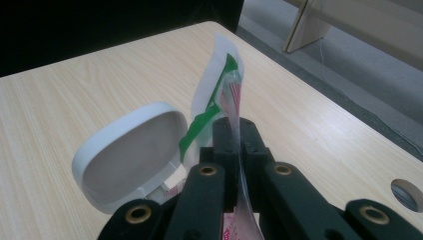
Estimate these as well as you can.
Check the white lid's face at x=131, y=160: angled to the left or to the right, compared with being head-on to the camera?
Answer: To the right
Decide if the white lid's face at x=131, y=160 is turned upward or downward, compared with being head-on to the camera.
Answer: Downward
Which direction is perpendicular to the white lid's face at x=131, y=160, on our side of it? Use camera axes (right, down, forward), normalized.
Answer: x=0.73, y=0.58, z=-0.36
